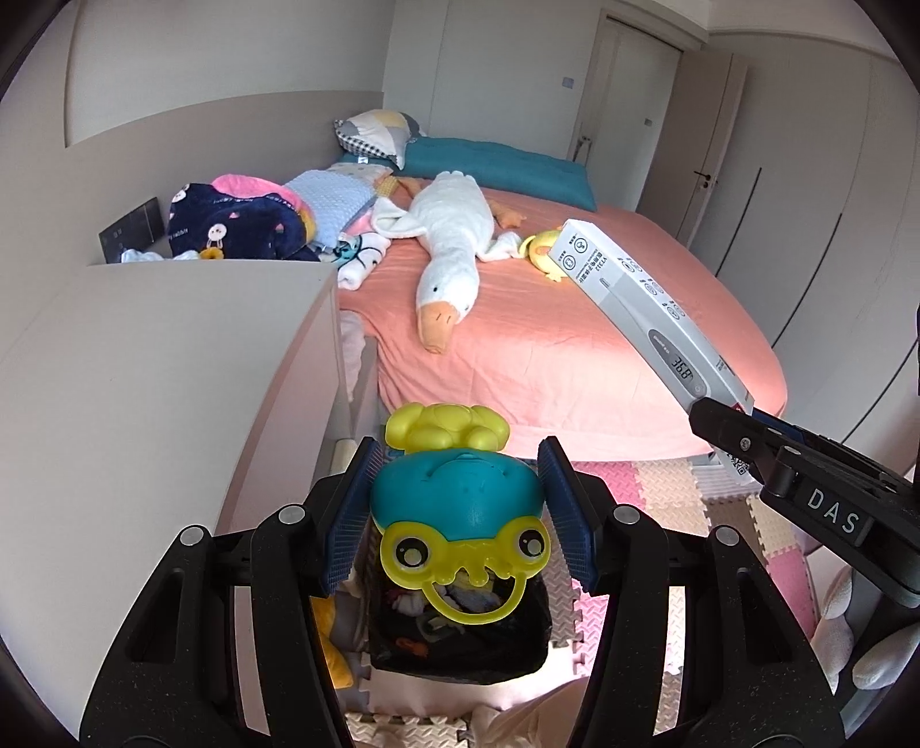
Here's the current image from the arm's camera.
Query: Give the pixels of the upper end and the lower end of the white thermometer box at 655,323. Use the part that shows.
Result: 557,232 and 740,423
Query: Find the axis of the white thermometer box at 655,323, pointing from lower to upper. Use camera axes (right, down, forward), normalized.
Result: (-0.56, -0.74, 0.38)
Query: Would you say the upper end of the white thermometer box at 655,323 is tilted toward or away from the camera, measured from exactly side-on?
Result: away from the camera
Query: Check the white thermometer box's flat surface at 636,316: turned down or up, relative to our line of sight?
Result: down
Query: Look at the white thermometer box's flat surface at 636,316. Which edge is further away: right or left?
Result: the left edge
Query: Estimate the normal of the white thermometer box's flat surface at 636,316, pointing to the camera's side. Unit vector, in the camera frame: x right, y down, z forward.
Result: (-0.79, 0.31, -0.53)
